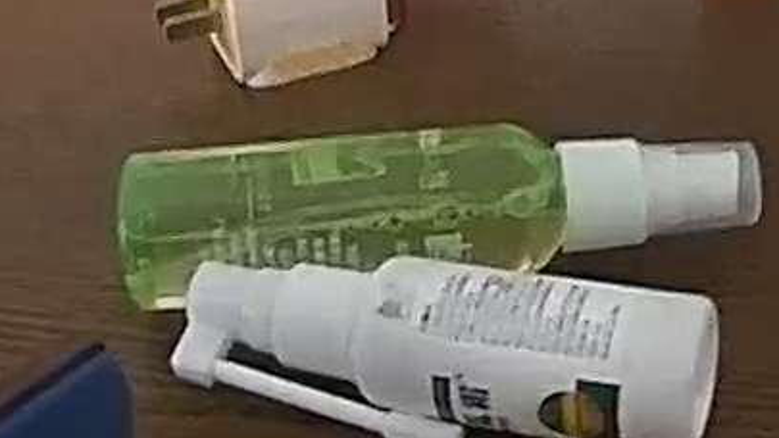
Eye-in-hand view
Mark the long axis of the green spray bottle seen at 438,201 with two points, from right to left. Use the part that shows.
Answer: 759,190 and 117,205
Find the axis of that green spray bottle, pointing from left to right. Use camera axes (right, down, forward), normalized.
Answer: (1.00, -0.02, 0.00)
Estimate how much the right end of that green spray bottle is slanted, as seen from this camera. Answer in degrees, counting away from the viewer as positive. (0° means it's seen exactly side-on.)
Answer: 2
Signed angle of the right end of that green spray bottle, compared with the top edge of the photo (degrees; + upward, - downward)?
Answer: 1
